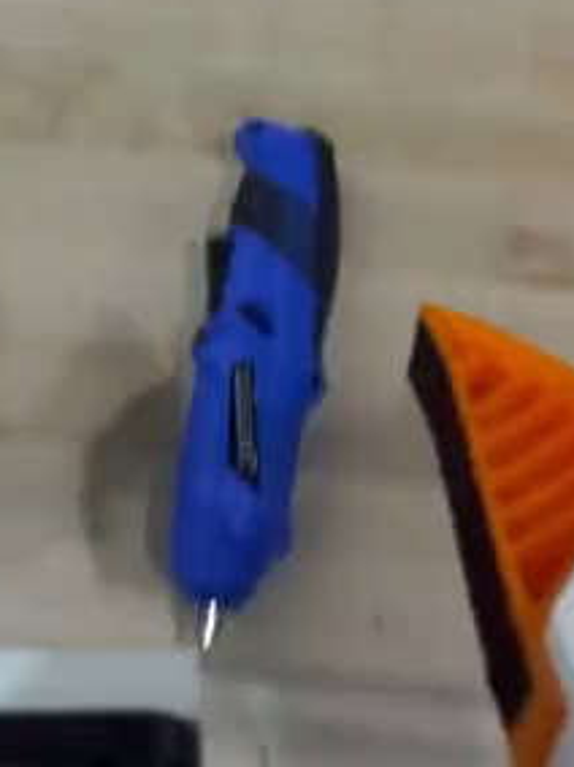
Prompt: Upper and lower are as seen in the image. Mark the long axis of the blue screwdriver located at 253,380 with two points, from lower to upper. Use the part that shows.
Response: 202,648 and 301,126

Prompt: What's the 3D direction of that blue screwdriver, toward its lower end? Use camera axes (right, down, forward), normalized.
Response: x=-0.18, y=0.97, z=-0.17

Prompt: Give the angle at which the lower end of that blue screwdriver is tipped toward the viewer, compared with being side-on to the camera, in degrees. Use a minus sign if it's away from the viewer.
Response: 10

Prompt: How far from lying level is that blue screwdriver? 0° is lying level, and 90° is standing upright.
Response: 2 degrees

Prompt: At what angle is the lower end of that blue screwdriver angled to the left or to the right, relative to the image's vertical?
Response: 11 degrees left

